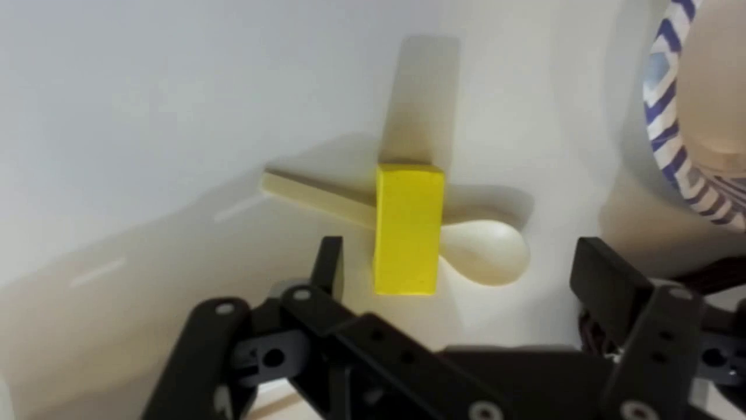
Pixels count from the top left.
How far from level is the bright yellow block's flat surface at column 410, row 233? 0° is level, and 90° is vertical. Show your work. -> Normal (right, down, forward): (0.05, 0.23, -0.97)
Up: (0.06, 0.22, -0.97)
Result: 1°.
